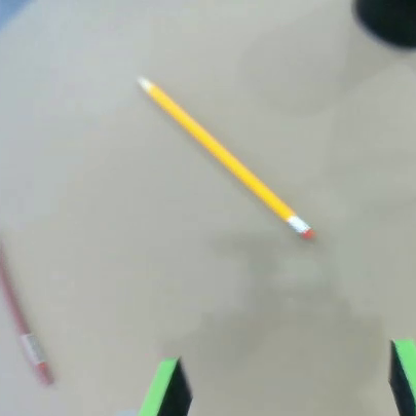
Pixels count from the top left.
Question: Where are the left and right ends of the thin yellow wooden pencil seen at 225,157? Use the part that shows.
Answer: 139,78 and 311,237

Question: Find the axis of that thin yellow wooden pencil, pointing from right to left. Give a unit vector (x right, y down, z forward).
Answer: (-0.69, -0.68, 0.25)

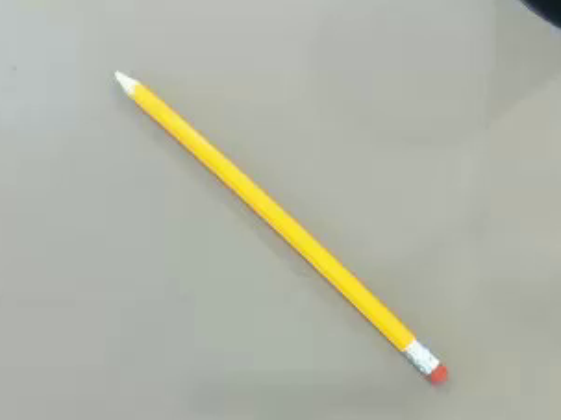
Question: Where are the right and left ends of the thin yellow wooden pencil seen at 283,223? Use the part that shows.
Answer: 443,381 and 114,74

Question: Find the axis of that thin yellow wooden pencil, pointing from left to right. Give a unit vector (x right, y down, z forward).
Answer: (0.70, 0.65, -0.28)

